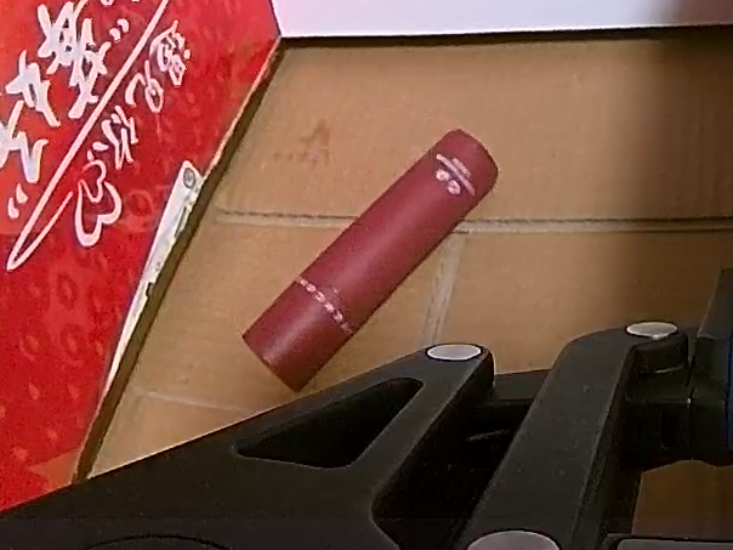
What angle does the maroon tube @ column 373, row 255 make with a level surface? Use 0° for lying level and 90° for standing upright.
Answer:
3 degrees
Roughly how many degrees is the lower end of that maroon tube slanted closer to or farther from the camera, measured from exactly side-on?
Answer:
closer by 21 degrees
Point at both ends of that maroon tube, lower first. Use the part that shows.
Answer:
column 267, row 367 and column 483, row 145
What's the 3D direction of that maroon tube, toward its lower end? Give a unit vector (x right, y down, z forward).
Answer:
(-0.66, 0.67, -0.34)
